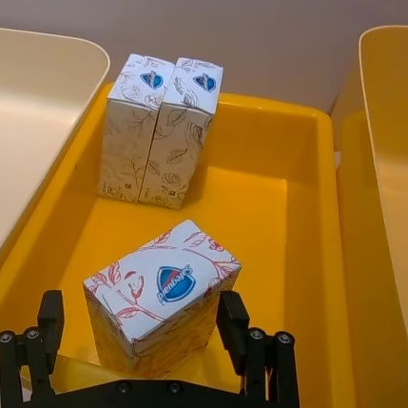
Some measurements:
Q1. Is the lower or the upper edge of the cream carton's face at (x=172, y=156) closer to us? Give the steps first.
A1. Normal (right, down, forward): [-0.09, 0.72, -0.68]
Result: Upper.

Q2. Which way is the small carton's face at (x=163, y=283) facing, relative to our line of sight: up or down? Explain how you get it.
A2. Normal (right, down, forward): [0.17, -0.63, -0.76]
Result: Up.

